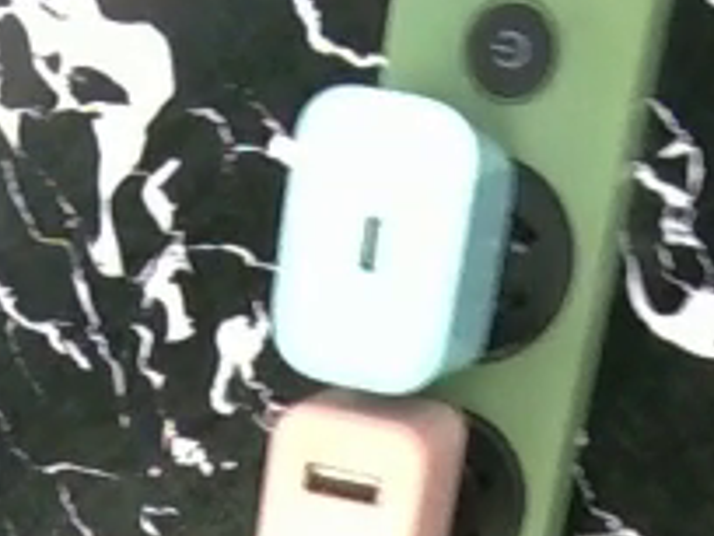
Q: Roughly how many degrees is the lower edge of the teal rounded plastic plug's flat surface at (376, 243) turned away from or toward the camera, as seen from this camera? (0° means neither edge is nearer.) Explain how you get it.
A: Normal (right, down, forward): [-0.23, -0.03, -0.97]
Result: toward the camera by 3°
